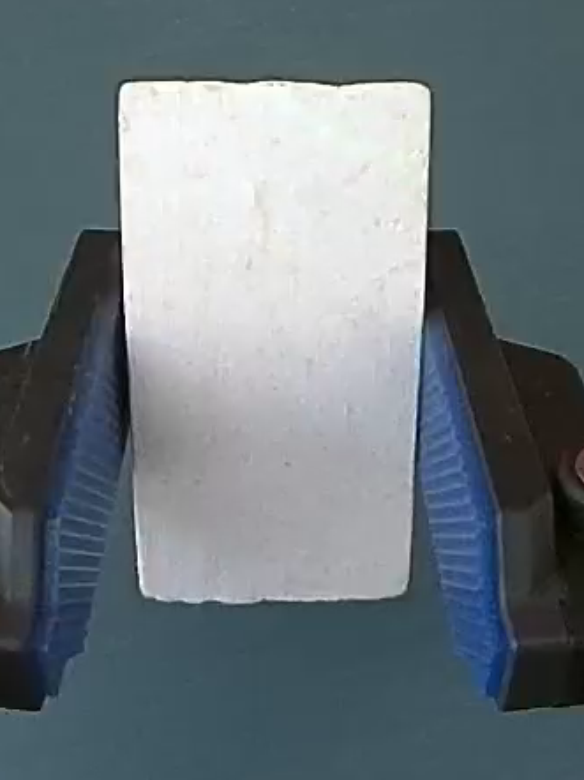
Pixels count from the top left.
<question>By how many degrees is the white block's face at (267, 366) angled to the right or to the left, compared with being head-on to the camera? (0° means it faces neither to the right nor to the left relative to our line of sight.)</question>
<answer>0°</answer>
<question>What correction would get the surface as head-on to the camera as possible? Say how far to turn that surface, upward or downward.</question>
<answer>Turn it upward by 26°</answer>
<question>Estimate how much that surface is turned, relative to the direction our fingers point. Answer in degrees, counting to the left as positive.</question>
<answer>0</answer>
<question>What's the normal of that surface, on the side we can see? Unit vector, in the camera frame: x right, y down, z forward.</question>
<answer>(0.02, 0.45, -0.89)</answer>
